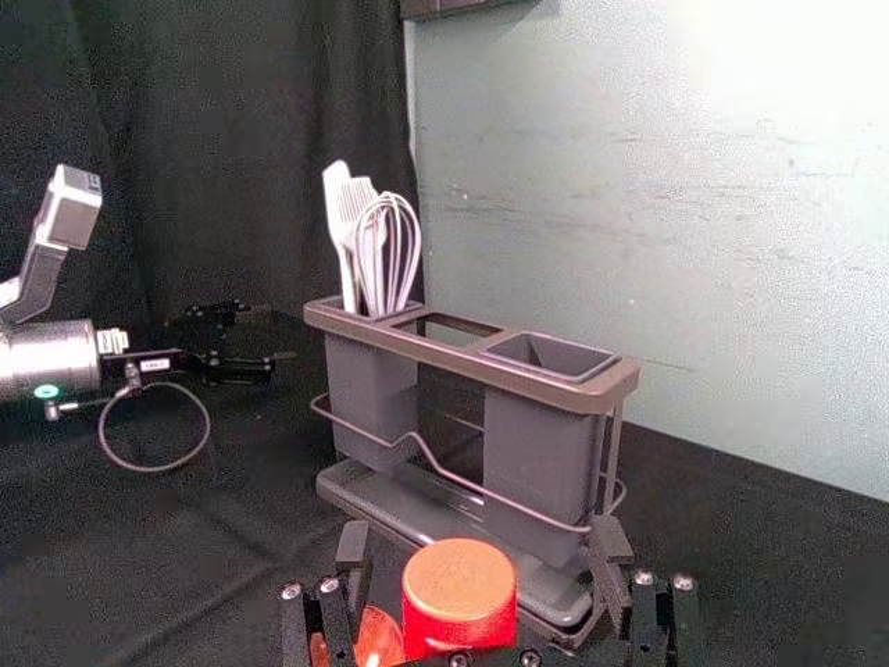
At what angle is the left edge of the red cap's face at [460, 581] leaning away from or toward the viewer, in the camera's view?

0 deg.

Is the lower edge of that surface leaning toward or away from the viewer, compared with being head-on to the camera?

Toward.

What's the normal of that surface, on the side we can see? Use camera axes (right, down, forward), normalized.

x=-0.02, y=-0.95, z=-0.32

